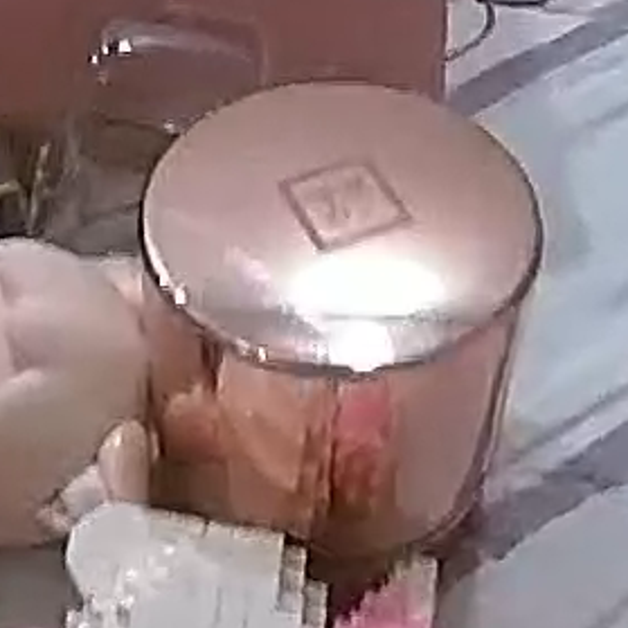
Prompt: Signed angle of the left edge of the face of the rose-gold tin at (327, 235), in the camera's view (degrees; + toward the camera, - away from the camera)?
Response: 2

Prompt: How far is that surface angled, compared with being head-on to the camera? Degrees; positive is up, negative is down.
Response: 41

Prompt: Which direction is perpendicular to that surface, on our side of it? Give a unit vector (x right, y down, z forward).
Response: x=0.02, y=-0.61, z=-0.80

